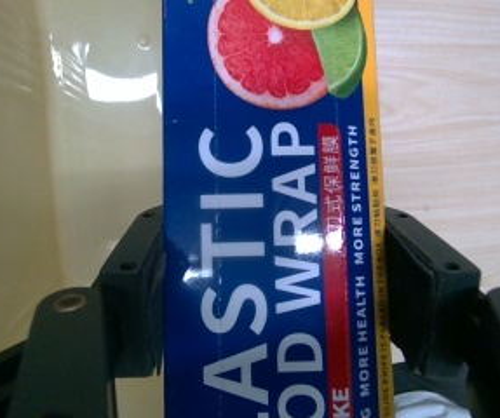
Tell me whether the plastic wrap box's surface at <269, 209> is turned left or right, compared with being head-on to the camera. right
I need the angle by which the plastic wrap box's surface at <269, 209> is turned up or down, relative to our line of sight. up by 6°
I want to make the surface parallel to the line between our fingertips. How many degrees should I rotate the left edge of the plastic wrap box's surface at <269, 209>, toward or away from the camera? turn it away from the camera by 3°
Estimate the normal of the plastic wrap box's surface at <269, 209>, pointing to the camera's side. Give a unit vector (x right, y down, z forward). x=0.10, y=-0.10, z=-0.99
